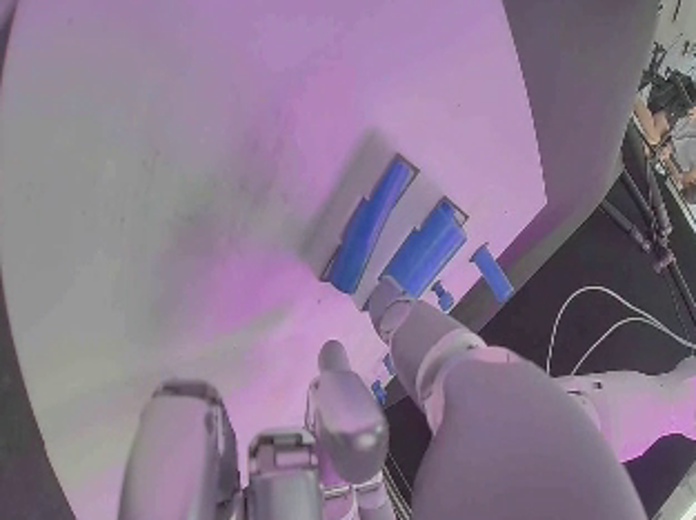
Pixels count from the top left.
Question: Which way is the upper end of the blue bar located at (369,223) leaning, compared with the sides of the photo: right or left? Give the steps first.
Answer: Ends: upper (406,162); lower (334,285)
Result: right

